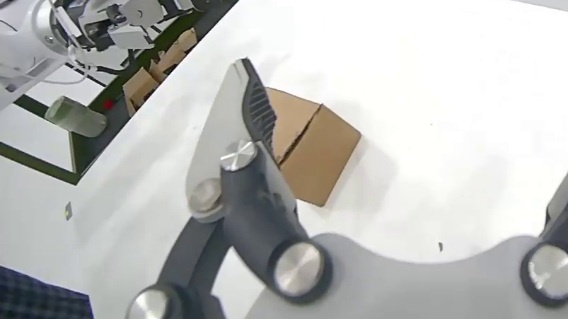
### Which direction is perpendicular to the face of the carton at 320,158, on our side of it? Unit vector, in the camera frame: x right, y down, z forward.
(0.57, 0.39, -0.72)

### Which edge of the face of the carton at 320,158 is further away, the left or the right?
Right

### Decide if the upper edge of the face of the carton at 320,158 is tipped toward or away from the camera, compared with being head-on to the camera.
Toward

